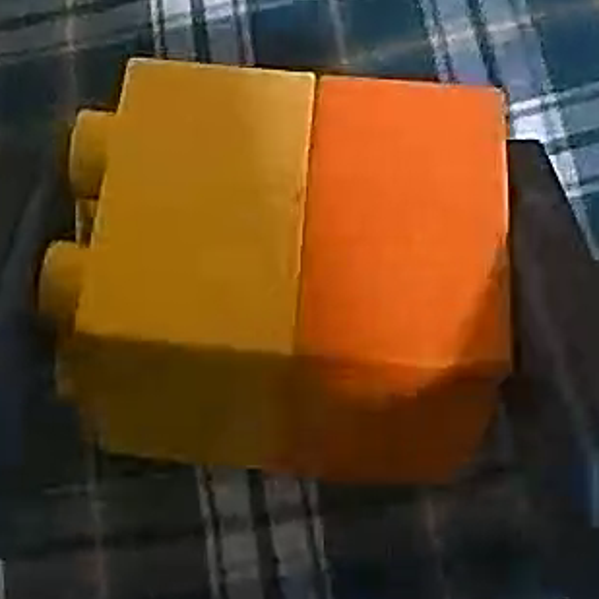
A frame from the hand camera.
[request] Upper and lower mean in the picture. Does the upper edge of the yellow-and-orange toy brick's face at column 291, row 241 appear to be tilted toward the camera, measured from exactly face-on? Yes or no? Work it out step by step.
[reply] Normal (right, down, forward): x=0.03, y=-0.41, z=-0.91
Result: no
